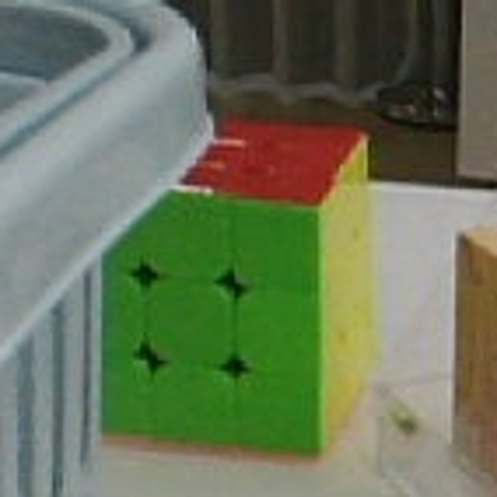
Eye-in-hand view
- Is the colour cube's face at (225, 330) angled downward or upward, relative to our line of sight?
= downward
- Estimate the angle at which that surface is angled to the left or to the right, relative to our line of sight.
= 15° to the left
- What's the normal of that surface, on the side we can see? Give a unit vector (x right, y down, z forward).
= [-0.24, 0.33, -0.91]
